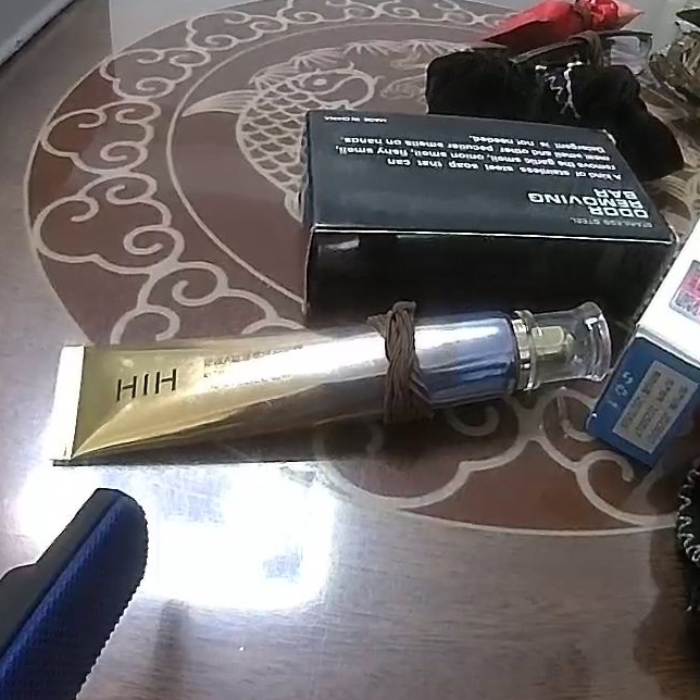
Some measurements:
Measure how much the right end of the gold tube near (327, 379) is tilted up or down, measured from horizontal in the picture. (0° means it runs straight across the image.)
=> up by 8 degrees
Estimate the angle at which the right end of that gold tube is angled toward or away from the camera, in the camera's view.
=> toward the camera by 4 degrees
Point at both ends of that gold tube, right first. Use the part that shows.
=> (609, 337) and (46, 413)
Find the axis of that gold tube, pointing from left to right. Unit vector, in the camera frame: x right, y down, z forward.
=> [0.99, -0.14, -0.02]
